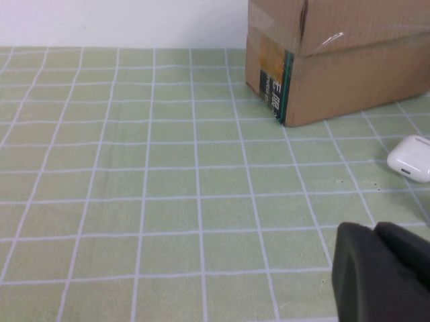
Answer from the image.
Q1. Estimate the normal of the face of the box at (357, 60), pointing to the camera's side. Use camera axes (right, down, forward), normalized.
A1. x=0.38, y=0.62, z=-0.68

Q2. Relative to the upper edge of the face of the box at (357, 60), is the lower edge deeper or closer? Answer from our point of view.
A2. deeper

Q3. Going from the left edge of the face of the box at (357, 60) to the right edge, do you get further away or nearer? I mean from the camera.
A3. further away

